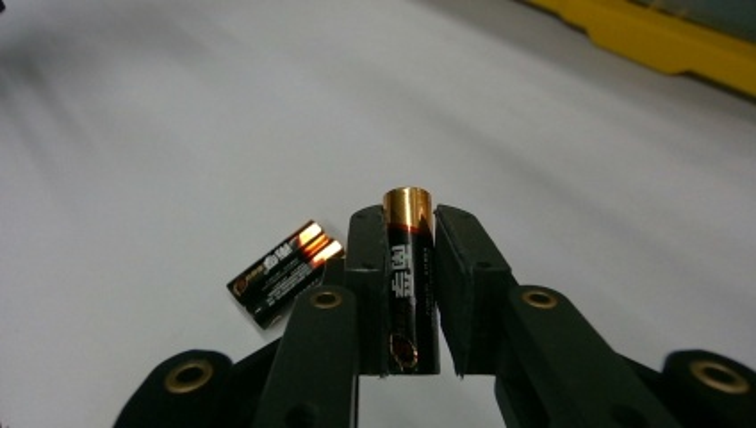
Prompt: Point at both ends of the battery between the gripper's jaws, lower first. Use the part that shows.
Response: [413, 373] and [408, 187]

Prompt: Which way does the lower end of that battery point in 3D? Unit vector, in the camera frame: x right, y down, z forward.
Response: x=-0.01, y=0.89, z=-0.46

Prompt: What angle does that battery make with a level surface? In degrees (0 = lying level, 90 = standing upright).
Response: 6 degrees.

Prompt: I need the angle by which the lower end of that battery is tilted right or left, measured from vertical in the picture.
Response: Right by 2 degrees.

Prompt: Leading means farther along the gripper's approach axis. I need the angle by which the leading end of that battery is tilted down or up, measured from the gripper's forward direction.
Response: Up by 45 degrees.

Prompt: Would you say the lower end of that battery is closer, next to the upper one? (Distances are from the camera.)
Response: Yes.

